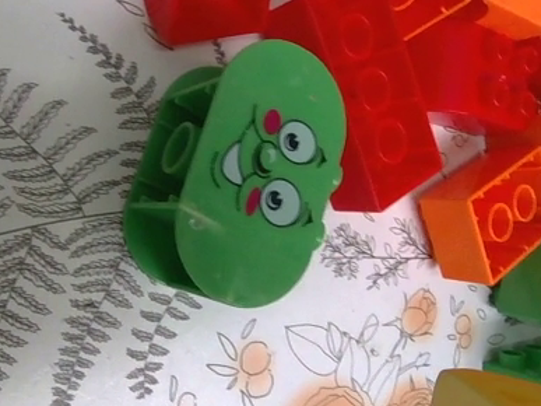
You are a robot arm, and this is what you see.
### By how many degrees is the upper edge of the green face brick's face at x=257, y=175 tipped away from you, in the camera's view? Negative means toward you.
3

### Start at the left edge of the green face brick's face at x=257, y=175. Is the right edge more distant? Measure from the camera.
yes

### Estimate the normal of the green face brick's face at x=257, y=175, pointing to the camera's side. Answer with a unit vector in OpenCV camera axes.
(0.59, 0.00, -0.81)

